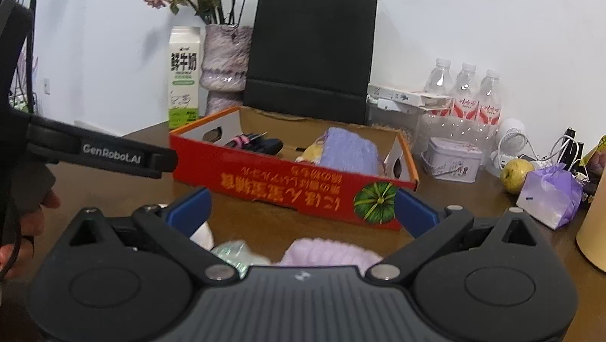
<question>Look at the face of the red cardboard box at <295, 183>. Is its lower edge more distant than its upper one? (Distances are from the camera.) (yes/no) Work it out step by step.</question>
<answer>Normal (right, down, forward): (-0.23, 0.42, -0.88)
Result: yes</answer>
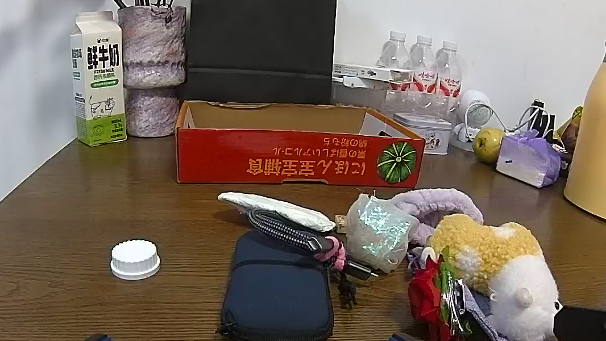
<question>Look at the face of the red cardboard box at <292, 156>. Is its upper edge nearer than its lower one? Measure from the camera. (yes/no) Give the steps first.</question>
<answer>Normal (right, down, forward): (0.21, 0.35, -0.91)
Result: yes</answer>
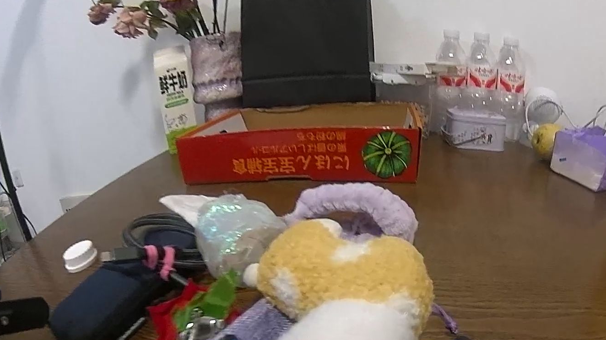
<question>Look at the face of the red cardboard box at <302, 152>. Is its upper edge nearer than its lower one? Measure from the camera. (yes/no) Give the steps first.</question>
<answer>Normal (right, down, forward): (-0.23, 0.36, -0.90)
Result: yes</answer>
